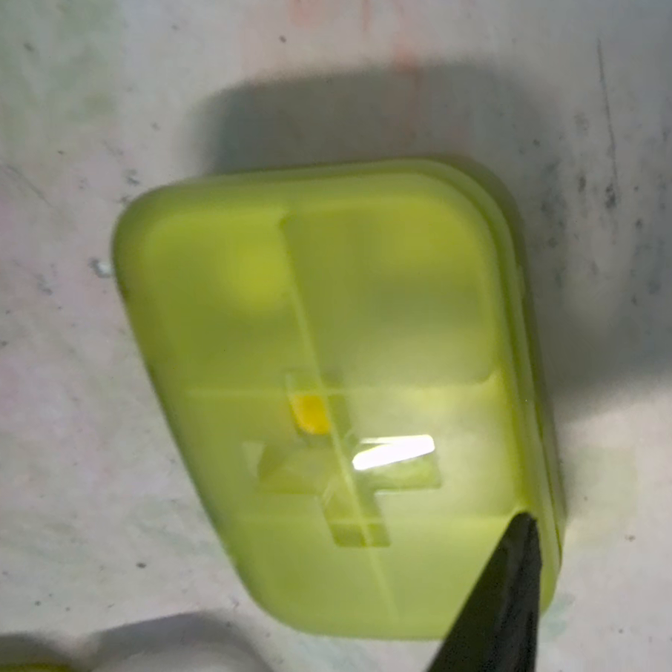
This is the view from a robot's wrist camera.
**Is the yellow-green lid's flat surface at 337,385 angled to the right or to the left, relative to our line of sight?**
to the left

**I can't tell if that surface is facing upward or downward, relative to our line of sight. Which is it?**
downward

